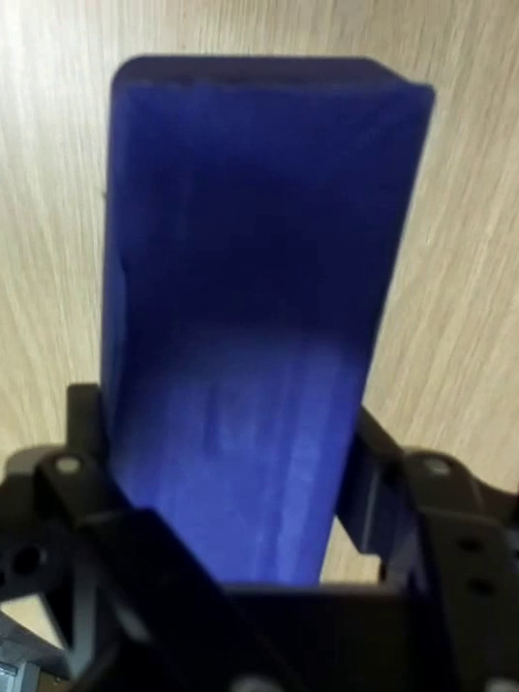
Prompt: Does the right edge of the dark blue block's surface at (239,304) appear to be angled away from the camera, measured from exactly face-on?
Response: Yes.

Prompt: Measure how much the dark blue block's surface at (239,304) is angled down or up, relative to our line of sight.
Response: Down by 22 degrees.

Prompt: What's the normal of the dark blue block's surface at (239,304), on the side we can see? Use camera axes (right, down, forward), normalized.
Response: (0.17, 0.42, -0.89)

